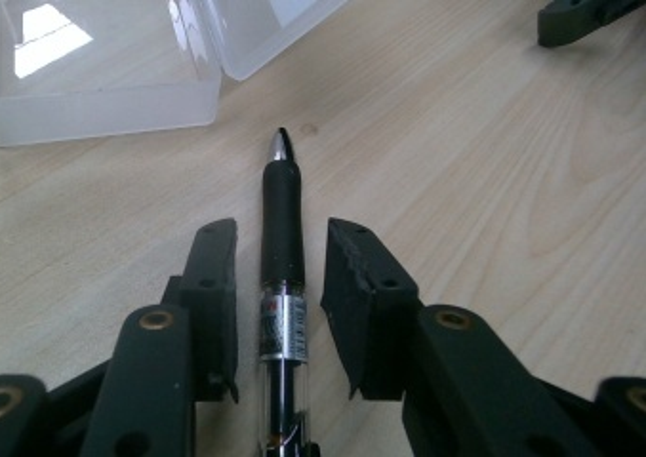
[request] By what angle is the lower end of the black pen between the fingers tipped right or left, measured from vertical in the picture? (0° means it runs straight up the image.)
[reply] Right by 1 degree
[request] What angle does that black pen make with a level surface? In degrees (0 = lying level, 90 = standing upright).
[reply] 0 degrees
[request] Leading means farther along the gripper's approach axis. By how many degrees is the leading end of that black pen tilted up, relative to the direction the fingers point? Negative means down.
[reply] 43
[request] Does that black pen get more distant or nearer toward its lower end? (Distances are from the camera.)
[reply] Nearer
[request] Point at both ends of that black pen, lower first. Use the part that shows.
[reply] (x=284, y=456) and (x=280, y=128)
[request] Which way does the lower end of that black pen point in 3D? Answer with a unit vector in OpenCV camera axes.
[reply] x=0.06, y=0.87, z=-0.48
